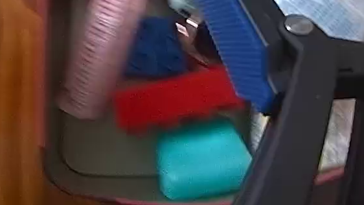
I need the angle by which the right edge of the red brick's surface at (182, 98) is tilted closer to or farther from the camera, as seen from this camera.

Farther by 8°.

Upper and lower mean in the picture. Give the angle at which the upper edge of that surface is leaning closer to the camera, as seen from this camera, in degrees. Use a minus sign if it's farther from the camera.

5

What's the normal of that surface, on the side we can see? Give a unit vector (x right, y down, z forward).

(0.13, 0.10, -0.99)

